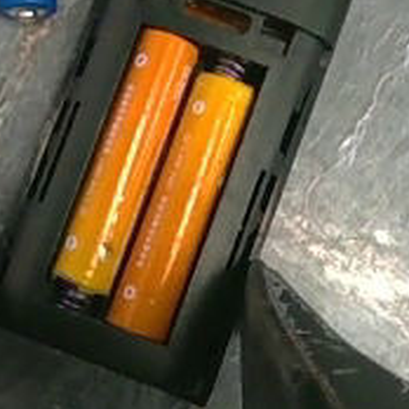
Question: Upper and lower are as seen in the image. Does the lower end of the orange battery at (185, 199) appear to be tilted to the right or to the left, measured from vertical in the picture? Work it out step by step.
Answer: Ends: lower (137, 334); upper (233, 64)
Result: To the left.

